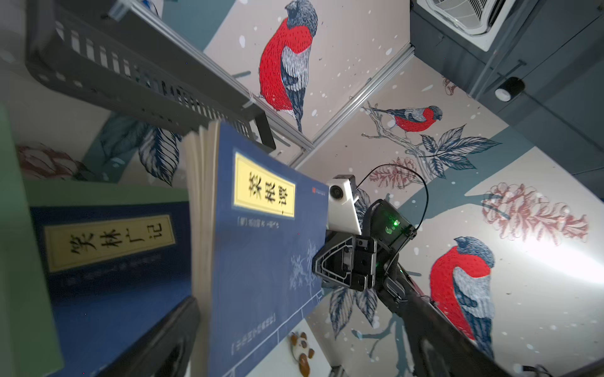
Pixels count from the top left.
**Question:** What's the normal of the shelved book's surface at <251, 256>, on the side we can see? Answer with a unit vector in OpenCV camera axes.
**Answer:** x=0.93, y=-0.07, z=-0.36

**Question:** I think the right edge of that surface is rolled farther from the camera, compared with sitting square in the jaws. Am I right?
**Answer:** Yep.

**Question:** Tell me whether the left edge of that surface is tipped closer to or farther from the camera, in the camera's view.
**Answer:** Closer to the camera.

